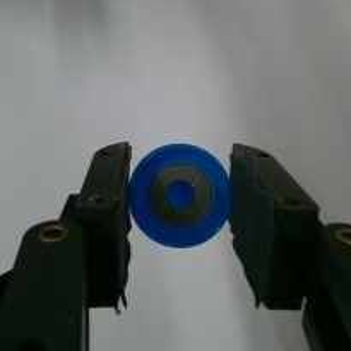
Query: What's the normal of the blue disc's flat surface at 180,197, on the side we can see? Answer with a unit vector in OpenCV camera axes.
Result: x=0.13, y=-0.06, z=-0.99
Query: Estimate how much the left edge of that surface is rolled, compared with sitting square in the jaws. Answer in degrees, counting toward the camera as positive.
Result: 2
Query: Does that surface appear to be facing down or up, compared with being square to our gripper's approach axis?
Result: up
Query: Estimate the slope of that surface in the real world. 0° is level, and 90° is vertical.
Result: 20 degrees
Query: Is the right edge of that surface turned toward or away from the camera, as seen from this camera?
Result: away
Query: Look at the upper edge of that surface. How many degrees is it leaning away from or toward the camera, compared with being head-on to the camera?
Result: 0 degrees
